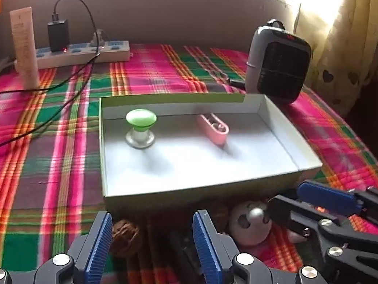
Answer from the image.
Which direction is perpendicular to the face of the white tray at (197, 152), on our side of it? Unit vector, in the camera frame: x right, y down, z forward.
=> (0.18, -0.73, -0.66)
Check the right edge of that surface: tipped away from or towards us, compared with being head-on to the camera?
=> Away.
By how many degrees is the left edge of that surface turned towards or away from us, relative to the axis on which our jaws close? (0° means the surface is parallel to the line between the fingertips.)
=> Towards by 3°.
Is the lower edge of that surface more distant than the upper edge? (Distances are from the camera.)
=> No.
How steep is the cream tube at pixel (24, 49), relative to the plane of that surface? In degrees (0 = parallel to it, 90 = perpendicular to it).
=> 83°.
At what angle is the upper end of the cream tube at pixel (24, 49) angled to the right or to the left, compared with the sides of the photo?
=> Left by 8°.
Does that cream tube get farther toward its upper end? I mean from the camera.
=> No.
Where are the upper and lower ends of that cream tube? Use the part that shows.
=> (20, 8) and (31, 90)
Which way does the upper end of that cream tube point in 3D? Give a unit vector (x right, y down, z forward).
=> (0.16, -0.80, -0.58)
